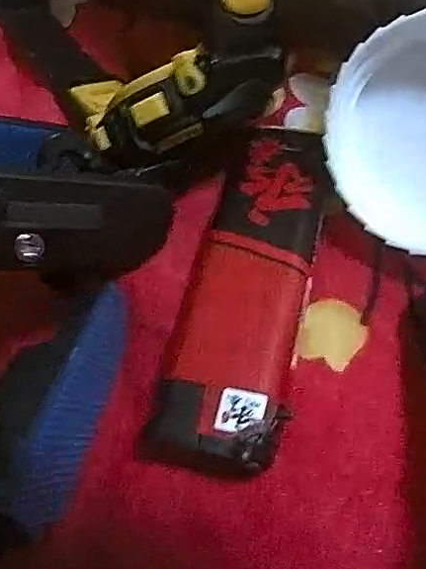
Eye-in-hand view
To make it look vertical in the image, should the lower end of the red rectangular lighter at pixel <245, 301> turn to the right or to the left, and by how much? turn it 16 degrees to the right
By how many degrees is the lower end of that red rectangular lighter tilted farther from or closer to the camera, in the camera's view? 32 degrees closer to the camera
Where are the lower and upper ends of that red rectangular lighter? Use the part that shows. <197, 473> and <294, 127>
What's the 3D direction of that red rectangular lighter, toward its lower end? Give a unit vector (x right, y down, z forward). (-0.27, 0.83, -0.49)
